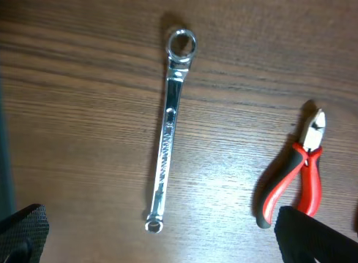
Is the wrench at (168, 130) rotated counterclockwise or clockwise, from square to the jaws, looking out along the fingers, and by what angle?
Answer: CW by 7 deg
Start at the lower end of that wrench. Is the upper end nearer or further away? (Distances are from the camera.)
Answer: nearer
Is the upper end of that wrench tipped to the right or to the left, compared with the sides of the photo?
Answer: right
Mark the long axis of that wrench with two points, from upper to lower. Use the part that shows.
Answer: (182, 28) and (153, 232)
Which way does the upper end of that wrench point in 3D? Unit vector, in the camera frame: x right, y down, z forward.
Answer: x=0.15, y=-0.91, z=-0.39
